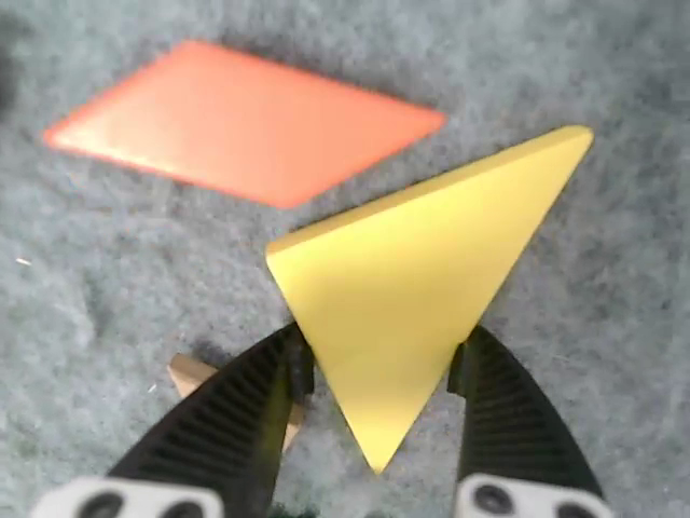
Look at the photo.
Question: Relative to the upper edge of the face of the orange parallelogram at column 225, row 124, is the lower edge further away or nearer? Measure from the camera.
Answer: Further away

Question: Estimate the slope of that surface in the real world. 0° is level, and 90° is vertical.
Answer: 2 degrees

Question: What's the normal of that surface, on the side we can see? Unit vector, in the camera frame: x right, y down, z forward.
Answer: [0.04, 0.41, -0.91]

